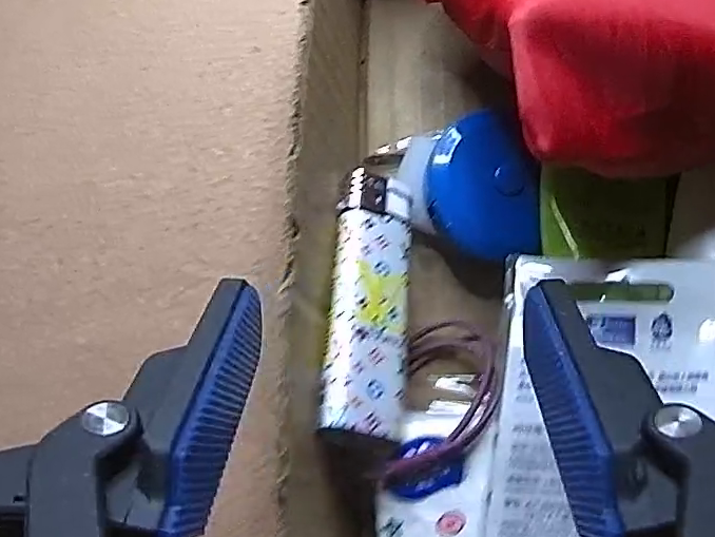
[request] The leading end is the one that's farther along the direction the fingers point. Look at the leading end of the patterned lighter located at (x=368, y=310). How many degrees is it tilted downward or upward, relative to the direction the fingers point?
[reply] up by 36°
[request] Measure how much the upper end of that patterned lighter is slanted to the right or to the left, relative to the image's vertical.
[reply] right by 3°
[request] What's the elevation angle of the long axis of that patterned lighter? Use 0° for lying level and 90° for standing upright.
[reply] 9°
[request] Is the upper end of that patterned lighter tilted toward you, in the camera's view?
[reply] no
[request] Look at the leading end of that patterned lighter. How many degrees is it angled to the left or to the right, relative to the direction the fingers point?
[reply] right by 2°
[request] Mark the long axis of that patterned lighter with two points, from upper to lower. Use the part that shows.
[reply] (x=375, y=168) and (x=362, y=450)
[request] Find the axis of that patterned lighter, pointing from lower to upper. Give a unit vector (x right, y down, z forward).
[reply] (0.06, -0.90, 0.44)
